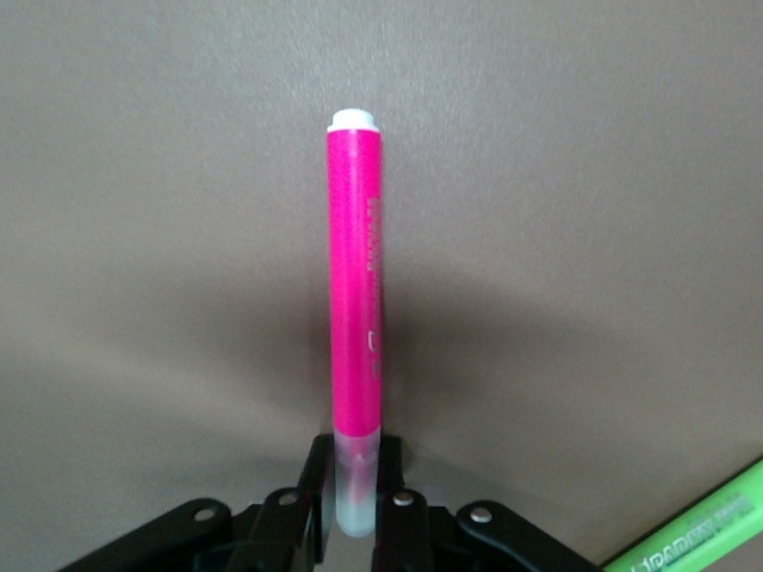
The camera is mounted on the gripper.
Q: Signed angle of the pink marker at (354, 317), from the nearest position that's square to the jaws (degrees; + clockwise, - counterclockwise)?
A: 2
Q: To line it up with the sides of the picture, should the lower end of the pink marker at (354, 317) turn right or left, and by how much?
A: 0 degrees
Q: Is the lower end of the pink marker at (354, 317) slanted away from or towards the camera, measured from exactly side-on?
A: away
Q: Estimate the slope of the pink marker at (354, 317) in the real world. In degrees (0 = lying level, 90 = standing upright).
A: 1 degree
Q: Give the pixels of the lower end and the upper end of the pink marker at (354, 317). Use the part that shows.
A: (355, 537) and (353, 109)
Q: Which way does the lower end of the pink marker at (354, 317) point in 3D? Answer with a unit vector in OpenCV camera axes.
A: [-0.01, 0.97, 0.23]
